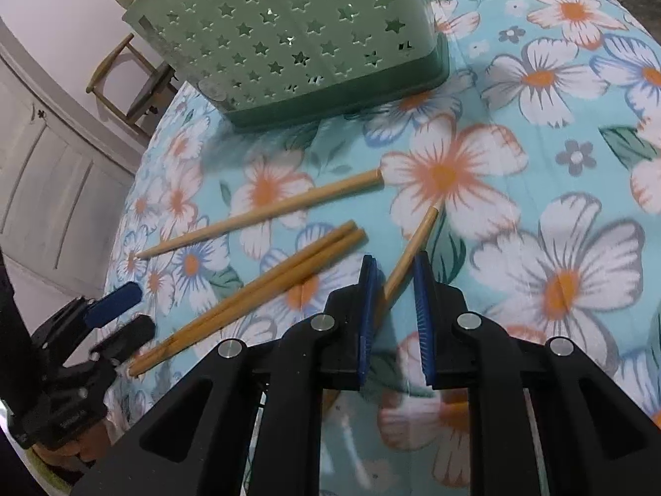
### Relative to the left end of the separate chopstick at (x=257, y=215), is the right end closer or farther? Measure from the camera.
closer

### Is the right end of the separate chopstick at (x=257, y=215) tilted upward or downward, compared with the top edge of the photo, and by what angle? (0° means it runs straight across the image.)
up by 18 degrees

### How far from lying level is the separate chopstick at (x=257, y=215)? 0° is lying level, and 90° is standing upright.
2 degrees

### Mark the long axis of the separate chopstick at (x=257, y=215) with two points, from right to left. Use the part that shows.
(x=381, y=175) and (x=137, y=257)

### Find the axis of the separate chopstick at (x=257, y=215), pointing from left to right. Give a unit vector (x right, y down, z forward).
[0.87, -0.21, -0.45]

